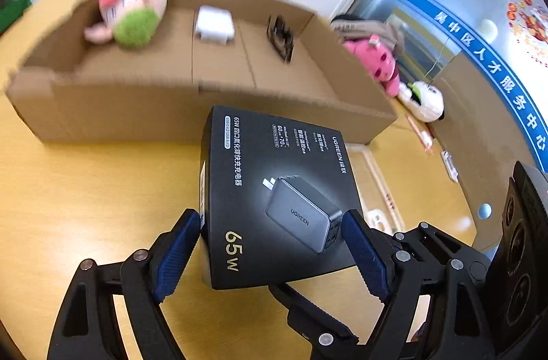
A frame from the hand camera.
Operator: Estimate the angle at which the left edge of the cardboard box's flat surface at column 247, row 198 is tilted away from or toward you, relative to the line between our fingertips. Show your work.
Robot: Normal (right, down, forward): (0.42, -0.33, -0.84)
Line between the fingertips: (1.00, 0.00, 0.03)
Result: Toward by 23 deg
